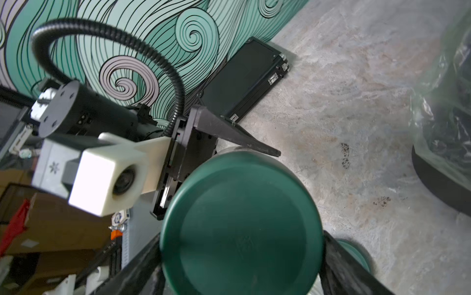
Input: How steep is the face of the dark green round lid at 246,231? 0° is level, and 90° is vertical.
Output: 41°
